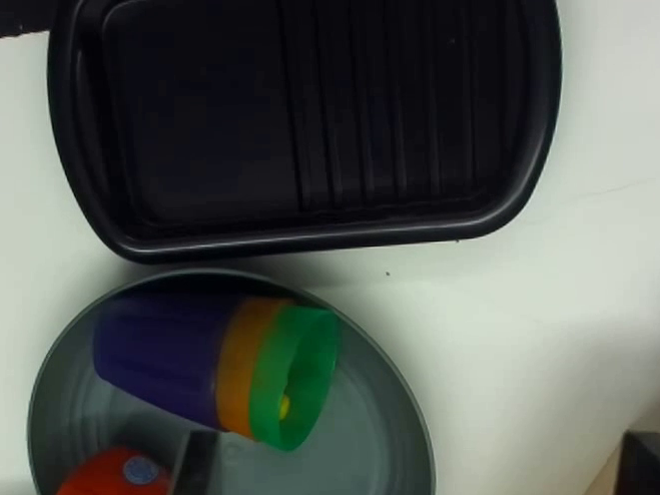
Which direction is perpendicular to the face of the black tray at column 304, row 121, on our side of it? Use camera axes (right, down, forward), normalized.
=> x=-0.16, y=0.14, z=-0.98
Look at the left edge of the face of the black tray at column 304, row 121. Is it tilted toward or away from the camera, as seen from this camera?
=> away
